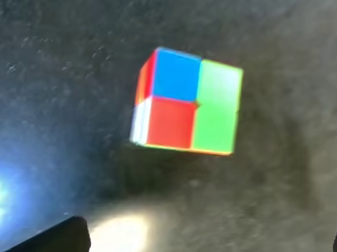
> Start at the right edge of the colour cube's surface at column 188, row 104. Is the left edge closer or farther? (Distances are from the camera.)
Closer.
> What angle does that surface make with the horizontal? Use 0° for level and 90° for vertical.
0°.
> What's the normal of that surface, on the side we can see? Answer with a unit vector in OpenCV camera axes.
x=0.23, y=-0.07, z=-0.97
